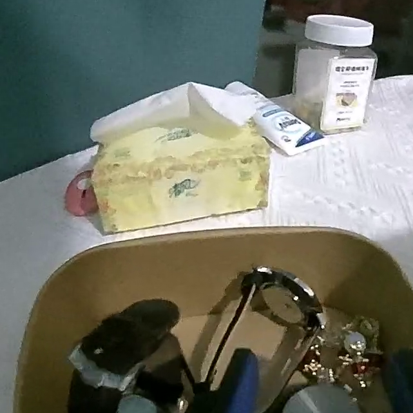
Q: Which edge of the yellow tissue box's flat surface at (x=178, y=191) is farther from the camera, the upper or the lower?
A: Lower.
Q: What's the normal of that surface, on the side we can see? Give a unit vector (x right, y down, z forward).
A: (0.13, 0.59, -0.80)
